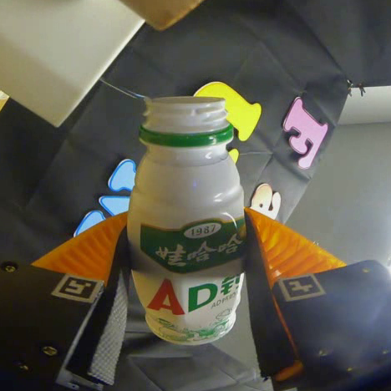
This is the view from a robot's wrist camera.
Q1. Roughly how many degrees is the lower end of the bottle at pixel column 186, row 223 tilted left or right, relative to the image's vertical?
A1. Left by 4°

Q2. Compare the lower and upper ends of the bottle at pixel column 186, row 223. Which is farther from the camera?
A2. Lower

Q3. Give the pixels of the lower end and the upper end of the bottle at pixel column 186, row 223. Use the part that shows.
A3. column 178, row 344 and column 194, row 96

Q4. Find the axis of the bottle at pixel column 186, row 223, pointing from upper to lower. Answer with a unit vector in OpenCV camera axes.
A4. (-0.06, 0.94, 0.34)

